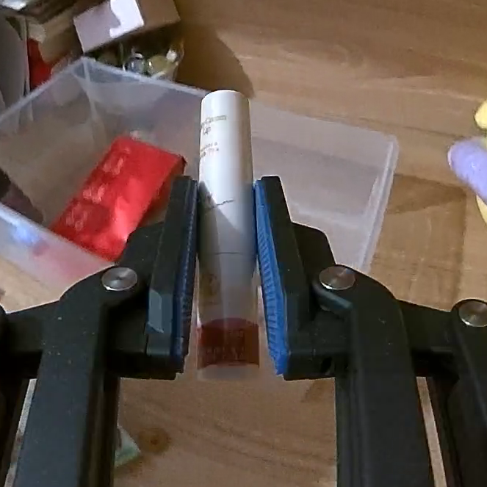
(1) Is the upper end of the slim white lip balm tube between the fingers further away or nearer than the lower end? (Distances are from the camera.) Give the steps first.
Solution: Ends: upper (224, 90); lower (231, 374)
Axis, lower to upper (right, down, forward): [-0.04, -0.95, 0.30]
Result: Further away
